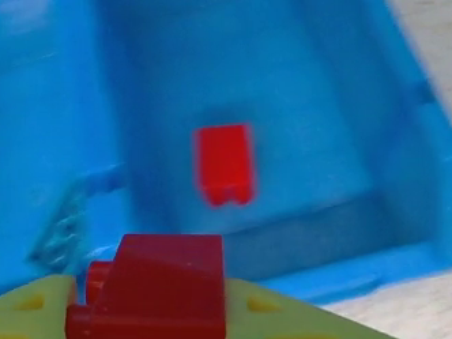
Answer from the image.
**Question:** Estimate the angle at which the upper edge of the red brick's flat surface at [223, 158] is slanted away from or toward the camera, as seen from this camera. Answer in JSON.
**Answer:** {"direction": "away", "degrees": 19}

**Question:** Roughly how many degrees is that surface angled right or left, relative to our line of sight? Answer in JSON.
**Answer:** {"direction": "left", "degrees": 6}

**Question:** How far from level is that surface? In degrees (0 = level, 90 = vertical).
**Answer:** 0°.

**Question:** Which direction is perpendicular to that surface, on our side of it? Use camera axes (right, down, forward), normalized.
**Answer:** (-0.10, -0.31, -0.94)

